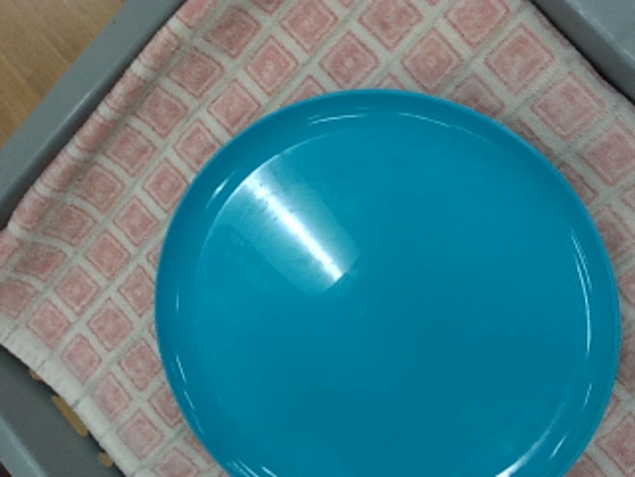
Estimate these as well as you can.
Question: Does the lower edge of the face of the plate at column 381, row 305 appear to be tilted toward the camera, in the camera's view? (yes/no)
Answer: no

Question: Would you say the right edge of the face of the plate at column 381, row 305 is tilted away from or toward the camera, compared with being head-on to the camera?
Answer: toward

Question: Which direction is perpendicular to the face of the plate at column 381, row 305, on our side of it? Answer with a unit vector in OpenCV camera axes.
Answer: x=-0.26, y=0.12, z=-0.96

